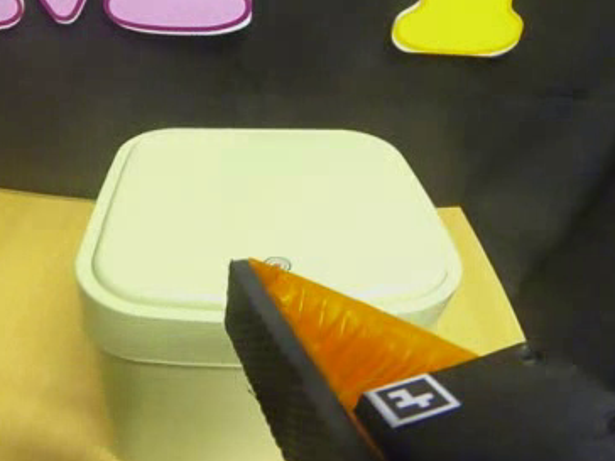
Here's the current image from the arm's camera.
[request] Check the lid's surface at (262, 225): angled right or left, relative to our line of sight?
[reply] Right.
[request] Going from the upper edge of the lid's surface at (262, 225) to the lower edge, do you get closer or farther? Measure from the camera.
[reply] Closer.
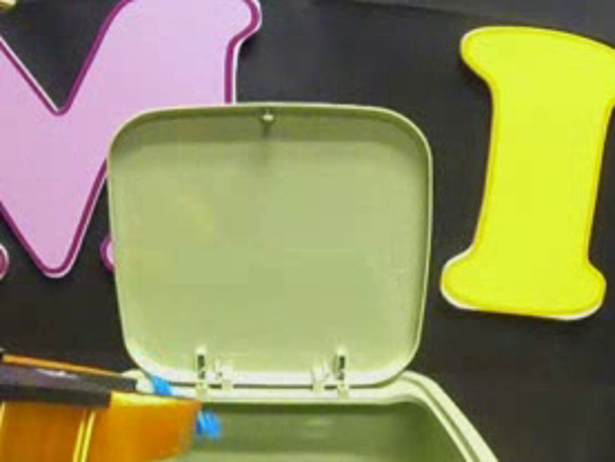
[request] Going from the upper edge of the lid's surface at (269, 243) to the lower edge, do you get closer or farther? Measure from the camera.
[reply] Farther.
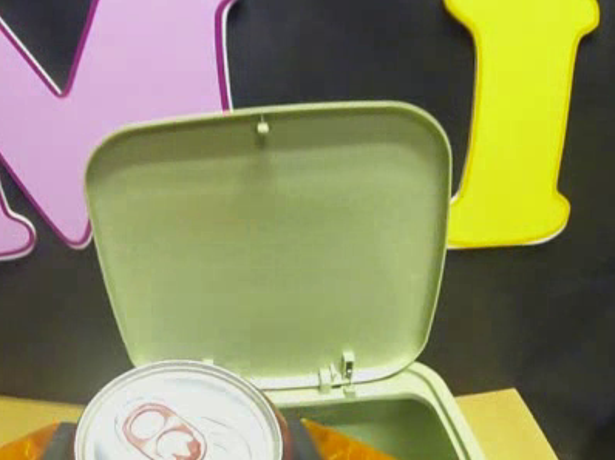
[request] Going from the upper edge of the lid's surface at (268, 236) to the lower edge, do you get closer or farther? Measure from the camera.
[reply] Farther.
